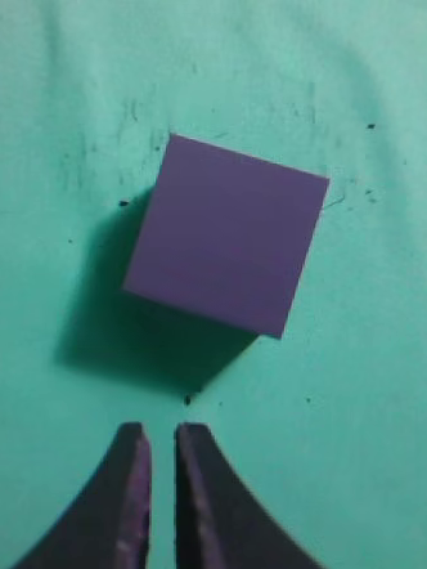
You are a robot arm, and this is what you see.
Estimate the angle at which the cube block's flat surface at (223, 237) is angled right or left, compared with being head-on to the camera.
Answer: 1° right
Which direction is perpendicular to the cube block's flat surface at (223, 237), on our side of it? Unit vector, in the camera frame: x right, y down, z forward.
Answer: (0.00, -0.07, -1.00)
